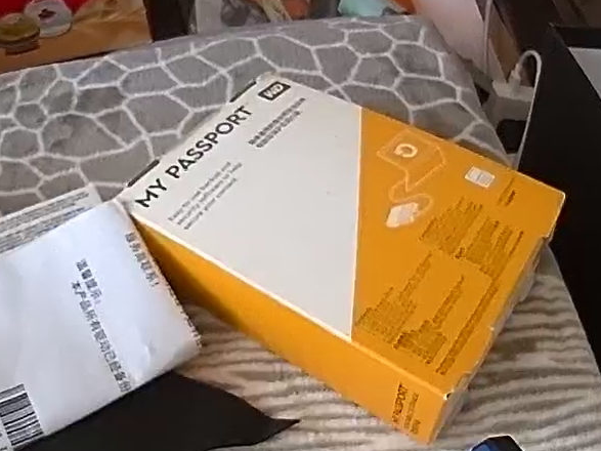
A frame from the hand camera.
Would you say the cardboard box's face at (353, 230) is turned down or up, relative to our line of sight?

up

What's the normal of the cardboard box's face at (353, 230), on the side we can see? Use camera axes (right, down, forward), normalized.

(-0.05, -0.66, -0.75)

